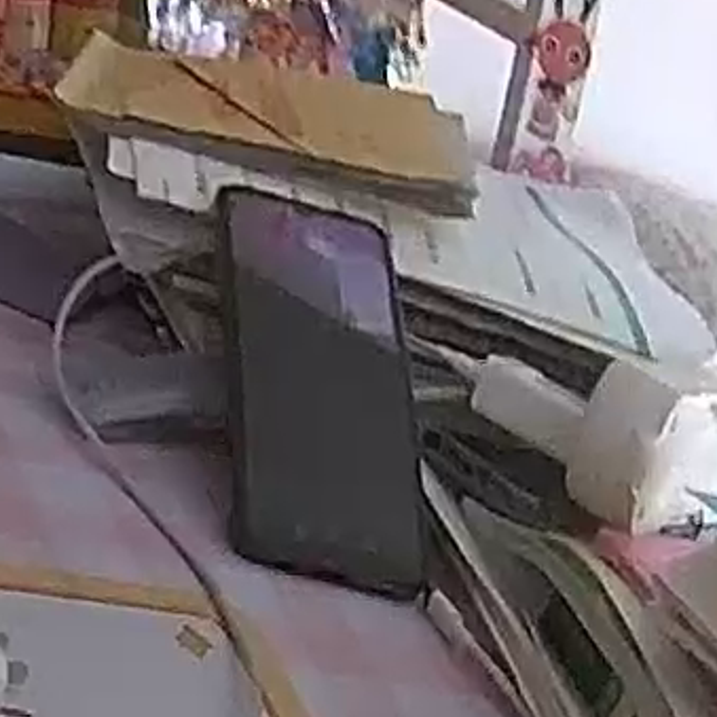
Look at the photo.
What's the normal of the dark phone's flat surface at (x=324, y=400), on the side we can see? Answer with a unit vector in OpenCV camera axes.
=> x=0.41, y=-0.57, z=-0.71
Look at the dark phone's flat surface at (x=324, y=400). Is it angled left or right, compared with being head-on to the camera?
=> right
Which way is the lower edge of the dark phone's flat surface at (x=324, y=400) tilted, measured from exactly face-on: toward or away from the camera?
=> toward
